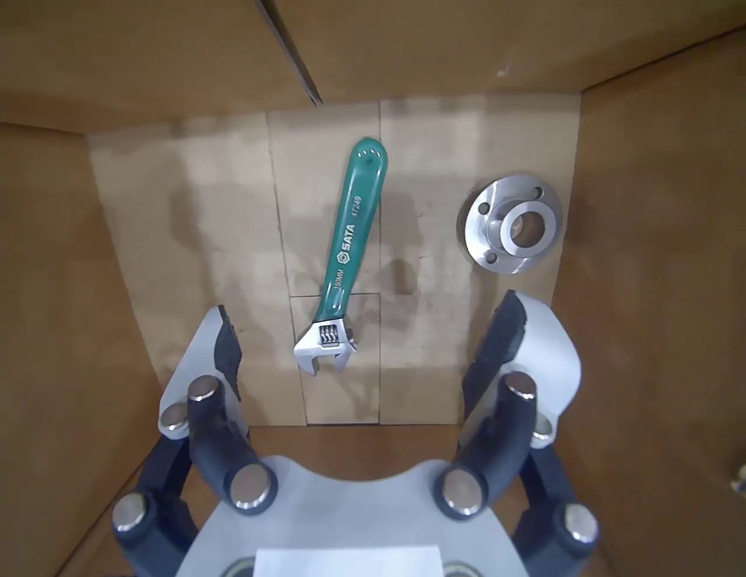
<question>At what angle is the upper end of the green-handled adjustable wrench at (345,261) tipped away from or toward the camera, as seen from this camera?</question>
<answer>Toward by 17 degrees</answer>
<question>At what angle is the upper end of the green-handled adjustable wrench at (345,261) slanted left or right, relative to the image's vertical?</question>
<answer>Right by 14 degrees</answer>
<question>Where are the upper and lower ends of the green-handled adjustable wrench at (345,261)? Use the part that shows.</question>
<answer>(375,139) and (318,376)</answer>
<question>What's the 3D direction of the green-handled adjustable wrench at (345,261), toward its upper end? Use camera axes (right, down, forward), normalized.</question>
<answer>[0.26, -0.92, -0.30]</answer>
